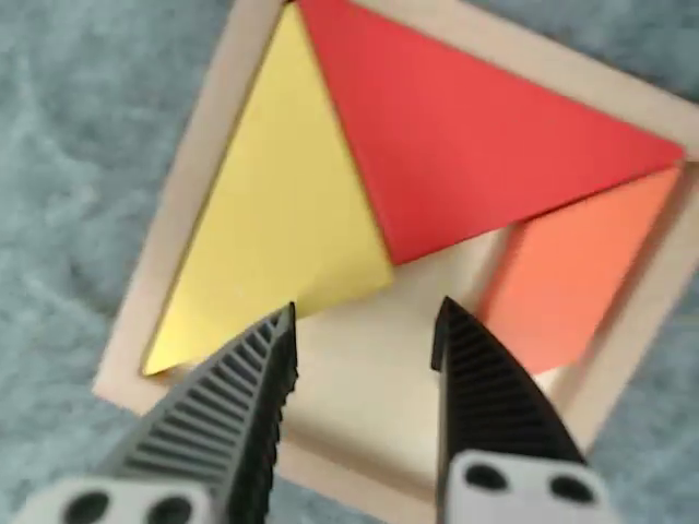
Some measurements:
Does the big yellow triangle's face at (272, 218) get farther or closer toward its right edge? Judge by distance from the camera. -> Closer
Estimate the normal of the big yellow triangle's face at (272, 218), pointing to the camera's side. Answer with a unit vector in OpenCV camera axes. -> (-0.08, 0.21, -0.97)
